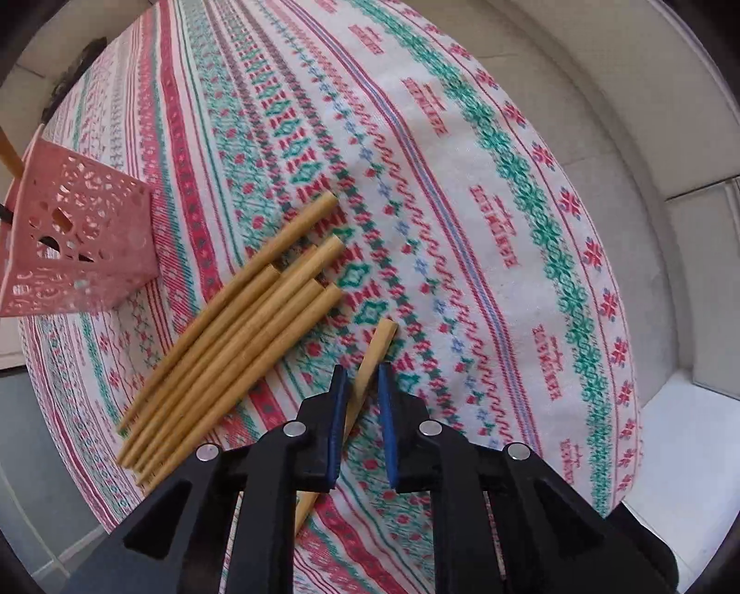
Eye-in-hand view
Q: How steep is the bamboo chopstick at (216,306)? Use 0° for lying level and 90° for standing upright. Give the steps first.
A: Ends: upper (334,195); lower (119,431)
Axis, lower to upper (right, down, forward): [0.77, -0.64, -0.05]
Up: [-0.10, 0.02, -1.00]
Result: 2°
